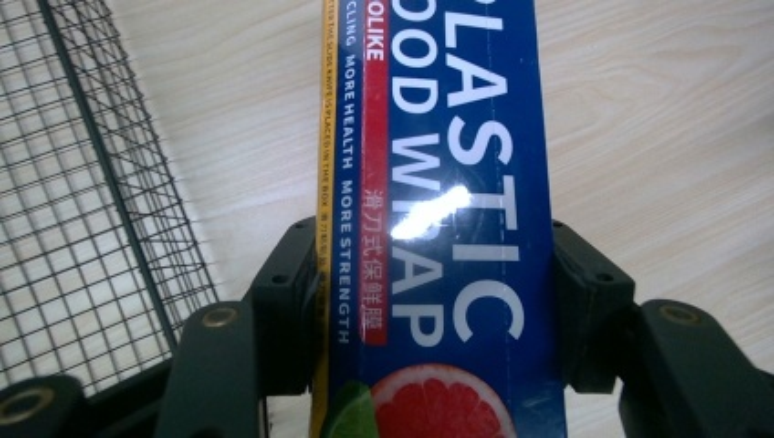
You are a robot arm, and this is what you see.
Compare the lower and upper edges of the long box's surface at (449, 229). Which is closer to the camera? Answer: lower
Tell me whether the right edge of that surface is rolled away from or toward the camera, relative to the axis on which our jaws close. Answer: away
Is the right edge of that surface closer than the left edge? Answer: no
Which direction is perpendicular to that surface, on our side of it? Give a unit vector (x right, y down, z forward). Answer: x=0.14, y=-0.19, z=-0.97
